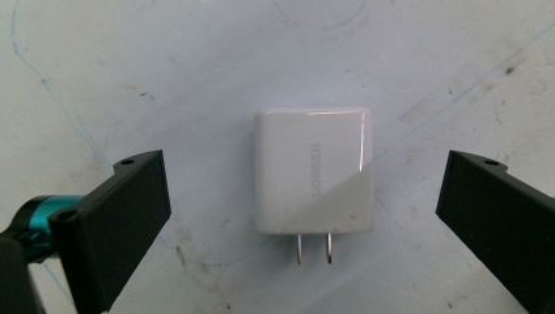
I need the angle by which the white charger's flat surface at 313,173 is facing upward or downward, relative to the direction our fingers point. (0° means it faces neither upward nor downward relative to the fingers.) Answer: 19 deg up.
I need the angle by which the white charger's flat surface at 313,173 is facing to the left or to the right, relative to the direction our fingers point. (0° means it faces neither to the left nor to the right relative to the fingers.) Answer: 3 deg left.
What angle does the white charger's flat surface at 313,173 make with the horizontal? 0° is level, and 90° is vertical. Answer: 2 deg.
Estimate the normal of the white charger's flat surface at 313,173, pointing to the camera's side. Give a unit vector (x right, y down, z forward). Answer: x=-0.05, y=-0.02, z=-1.00
